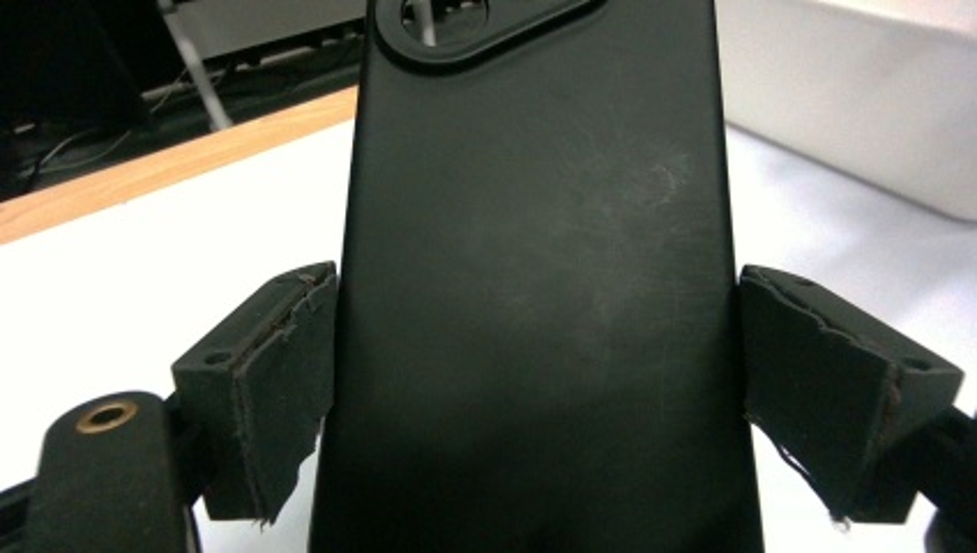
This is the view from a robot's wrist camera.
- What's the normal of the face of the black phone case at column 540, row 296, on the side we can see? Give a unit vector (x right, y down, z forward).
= x=-0.03, y=-0.13, z=-0.99
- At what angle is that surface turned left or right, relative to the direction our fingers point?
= Left by 2 deg
